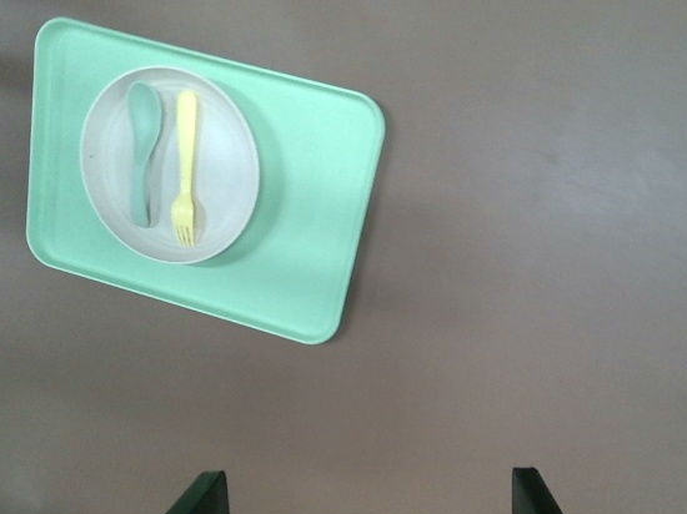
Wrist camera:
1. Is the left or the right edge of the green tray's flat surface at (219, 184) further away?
left
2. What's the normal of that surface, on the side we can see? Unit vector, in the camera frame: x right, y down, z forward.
(-0.27, 0.15, -0.95)
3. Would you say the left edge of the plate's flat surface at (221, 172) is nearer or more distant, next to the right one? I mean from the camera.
more distant
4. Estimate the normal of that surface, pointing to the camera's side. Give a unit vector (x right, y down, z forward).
(-0.20, 0.16, -0.97)
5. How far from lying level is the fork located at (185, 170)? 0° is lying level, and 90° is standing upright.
1 deg
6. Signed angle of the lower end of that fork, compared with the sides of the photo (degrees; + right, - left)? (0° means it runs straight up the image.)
-3
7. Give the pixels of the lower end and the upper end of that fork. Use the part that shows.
(182, 245) and (189, 91)
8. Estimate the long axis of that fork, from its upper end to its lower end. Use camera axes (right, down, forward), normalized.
(-0.13, 0.98, 0.18)
